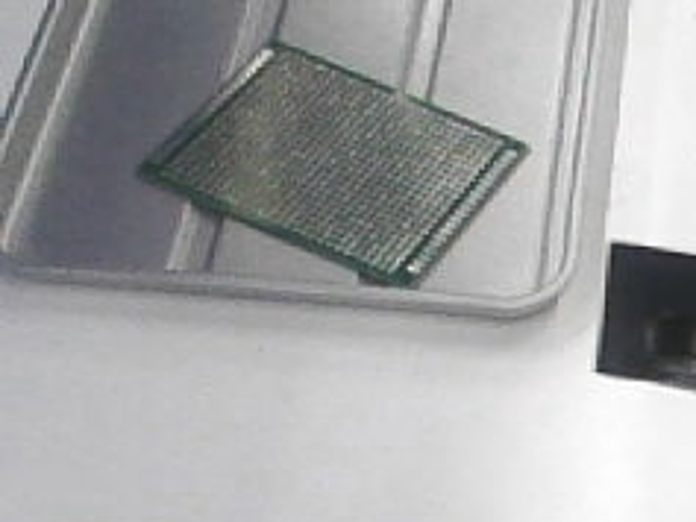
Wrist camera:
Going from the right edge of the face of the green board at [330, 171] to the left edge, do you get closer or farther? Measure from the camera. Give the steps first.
Normal (right, down, forward): [-0.16, -0.68, -0.72]
Result: Farther
